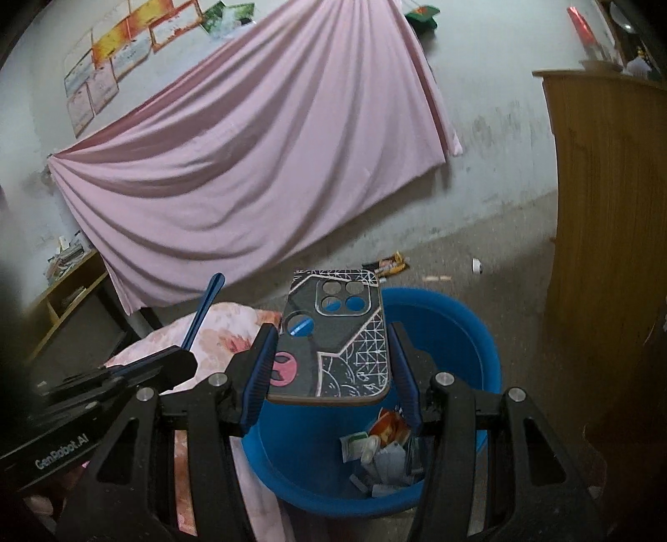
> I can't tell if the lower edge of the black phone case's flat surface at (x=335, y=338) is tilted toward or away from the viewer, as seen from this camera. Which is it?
Toward
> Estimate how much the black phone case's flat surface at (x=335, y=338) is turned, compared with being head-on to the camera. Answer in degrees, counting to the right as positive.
-2
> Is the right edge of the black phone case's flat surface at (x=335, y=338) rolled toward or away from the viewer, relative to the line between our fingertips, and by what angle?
4 degrees toward
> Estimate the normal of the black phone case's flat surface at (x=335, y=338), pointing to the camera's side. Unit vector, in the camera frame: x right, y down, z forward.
(-0.05, -0.67, -0.74)
